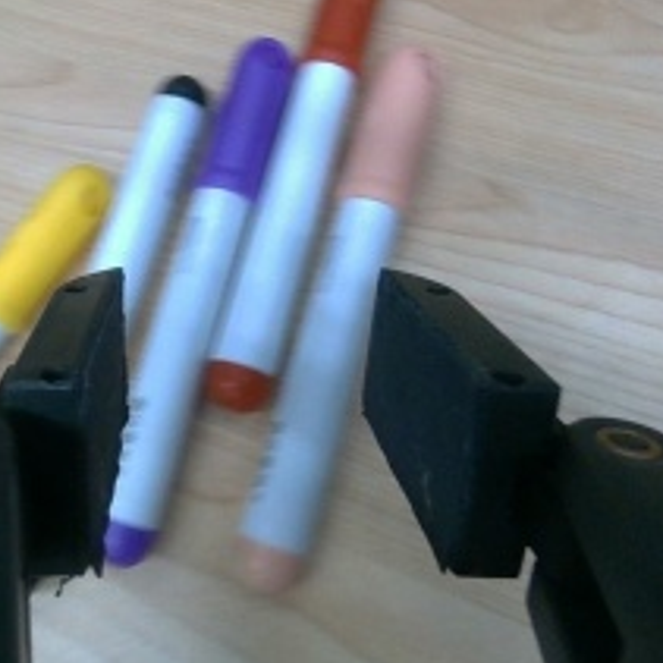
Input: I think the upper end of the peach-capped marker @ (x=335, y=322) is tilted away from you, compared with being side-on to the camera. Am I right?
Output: yep
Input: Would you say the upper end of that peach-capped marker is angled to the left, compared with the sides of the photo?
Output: nope
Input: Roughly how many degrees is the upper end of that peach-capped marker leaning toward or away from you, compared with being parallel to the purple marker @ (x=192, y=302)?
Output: 0 degrees
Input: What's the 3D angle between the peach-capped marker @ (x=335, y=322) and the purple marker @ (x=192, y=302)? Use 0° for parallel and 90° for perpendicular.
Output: 2 degrees
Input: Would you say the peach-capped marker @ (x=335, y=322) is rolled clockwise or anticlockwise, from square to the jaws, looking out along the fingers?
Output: clockwise
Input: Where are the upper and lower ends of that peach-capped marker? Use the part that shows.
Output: (x=410, y=49) and (x=261, y=589)
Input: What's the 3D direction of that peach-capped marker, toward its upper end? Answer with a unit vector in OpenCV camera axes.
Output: x=0.26, y=-0.93, z=0.25
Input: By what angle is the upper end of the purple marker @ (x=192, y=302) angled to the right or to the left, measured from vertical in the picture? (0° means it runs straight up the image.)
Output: 16 degrees right
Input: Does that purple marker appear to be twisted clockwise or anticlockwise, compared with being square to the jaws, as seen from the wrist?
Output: clockwise
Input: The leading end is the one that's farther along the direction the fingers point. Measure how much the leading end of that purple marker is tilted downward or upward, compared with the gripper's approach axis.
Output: 58 degrees up
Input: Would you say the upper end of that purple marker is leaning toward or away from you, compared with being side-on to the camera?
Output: away
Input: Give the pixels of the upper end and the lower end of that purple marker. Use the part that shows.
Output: (x=270, y=40) and (x=115, y=564)
